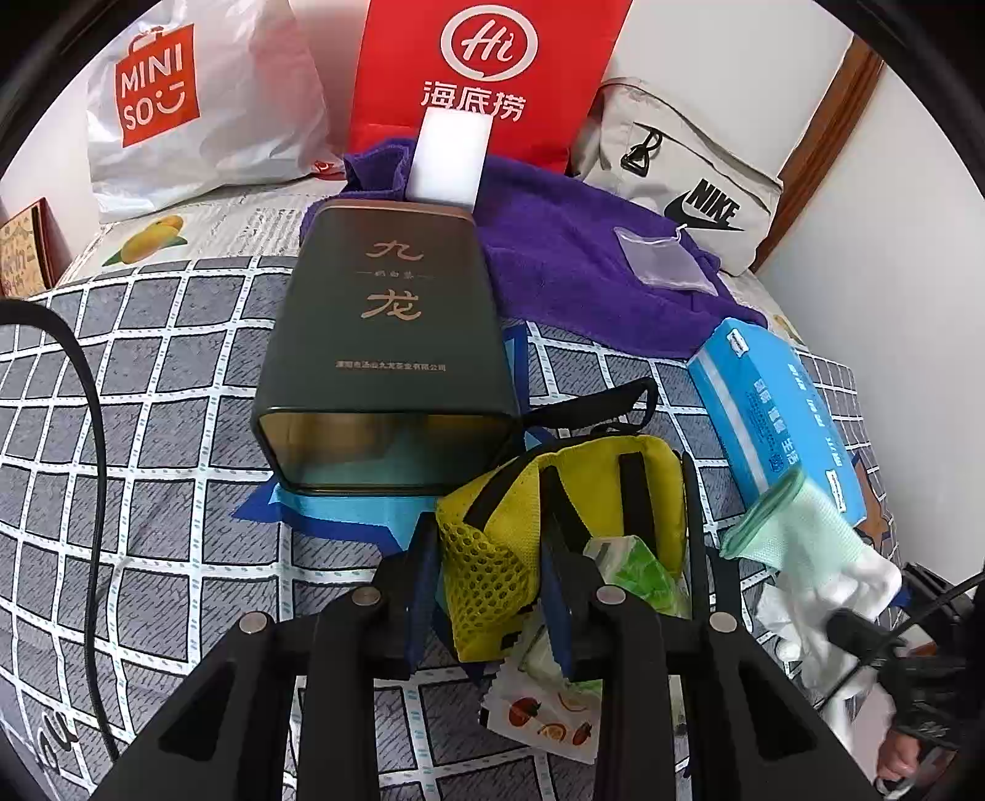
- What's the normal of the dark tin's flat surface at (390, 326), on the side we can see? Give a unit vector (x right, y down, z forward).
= [0.27, -0.55, -0.79]
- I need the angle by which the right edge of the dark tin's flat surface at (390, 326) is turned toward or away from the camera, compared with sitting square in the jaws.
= Away from the camera by 14°.
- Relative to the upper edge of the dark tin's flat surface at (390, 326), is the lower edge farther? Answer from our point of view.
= No.
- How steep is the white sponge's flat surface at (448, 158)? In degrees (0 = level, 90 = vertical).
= 53°.
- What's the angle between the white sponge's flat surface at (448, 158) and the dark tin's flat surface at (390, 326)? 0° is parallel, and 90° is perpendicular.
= 51°.
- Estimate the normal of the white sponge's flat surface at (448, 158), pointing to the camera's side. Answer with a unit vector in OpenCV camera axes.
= [0.12, 0.28, -0.95]
